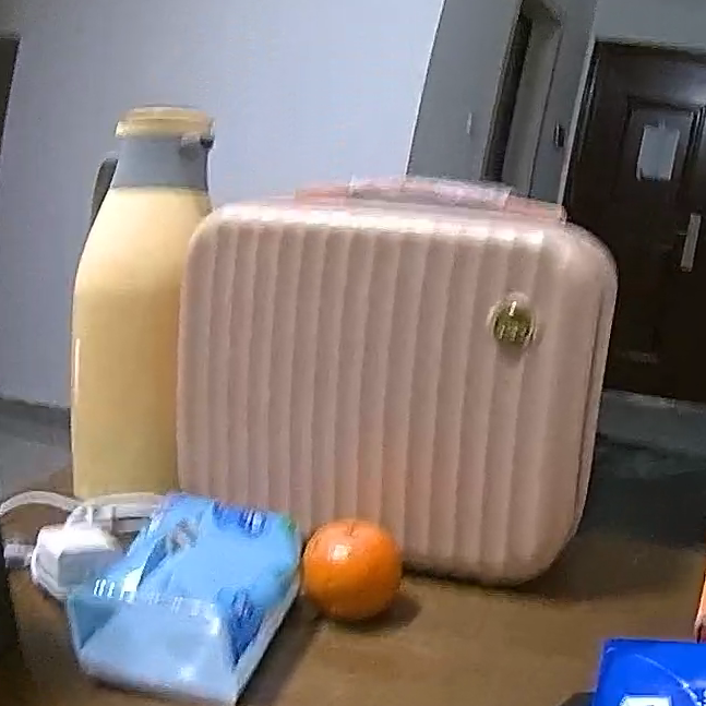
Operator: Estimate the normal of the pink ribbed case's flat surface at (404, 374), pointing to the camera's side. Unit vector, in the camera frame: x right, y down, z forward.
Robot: x=-0.41, y=0.13, z=-0.90
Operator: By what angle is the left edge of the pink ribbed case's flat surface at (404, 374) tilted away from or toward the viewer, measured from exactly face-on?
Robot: away by 21 degrees
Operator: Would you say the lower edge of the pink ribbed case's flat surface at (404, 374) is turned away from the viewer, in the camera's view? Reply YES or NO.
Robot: YES
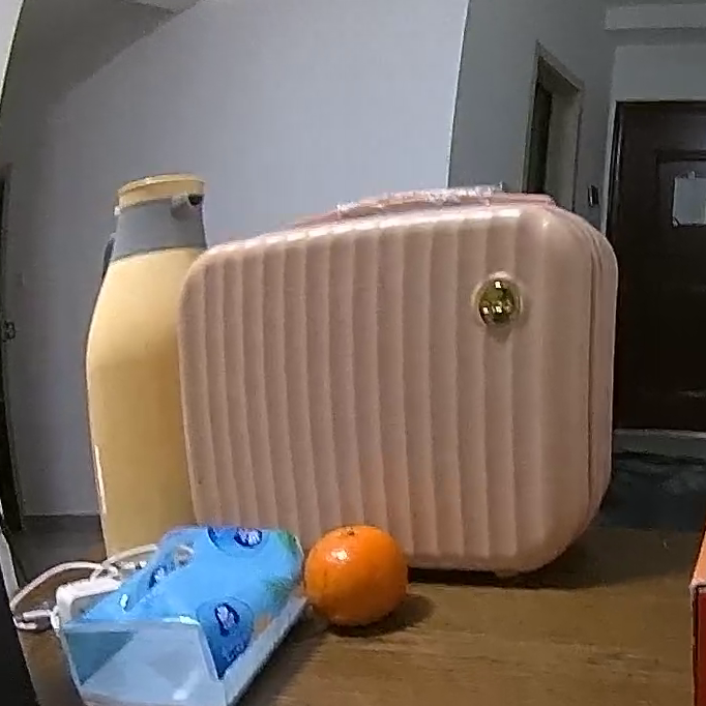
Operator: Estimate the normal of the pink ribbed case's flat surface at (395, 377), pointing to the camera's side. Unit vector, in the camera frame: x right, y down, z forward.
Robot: x=-0.48, y=0.08, z=-0.87
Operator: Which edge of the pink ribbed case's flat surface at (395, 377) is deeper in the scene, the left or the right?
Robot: left
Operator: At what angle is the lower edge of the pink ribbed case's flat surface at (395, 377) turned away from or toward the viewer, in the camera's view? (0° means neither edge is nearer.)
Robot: away by 7 degrees
